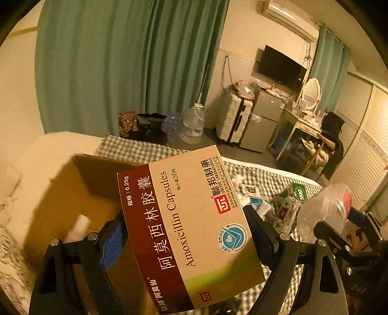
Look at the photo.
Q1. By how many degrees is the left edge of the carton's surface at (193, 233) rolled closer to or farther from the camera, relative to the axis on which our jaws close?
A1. farther from the camera by 2°

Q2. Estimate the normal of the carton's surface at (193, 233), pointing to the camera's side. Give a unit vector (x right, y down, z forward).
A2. x=0.01, y=-0.47, z=-0.88

